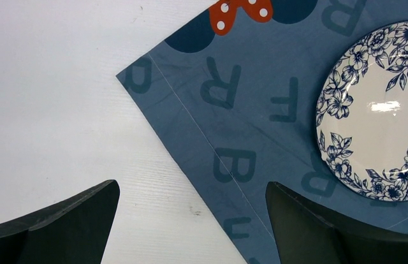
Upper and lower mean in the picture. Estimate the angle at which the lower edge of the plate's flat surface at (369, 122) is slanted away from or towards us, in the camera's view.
4 degrees away from us.
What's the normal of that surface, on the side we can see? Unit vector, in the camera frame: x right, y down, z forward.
(0.02, 0.07, -1.00)
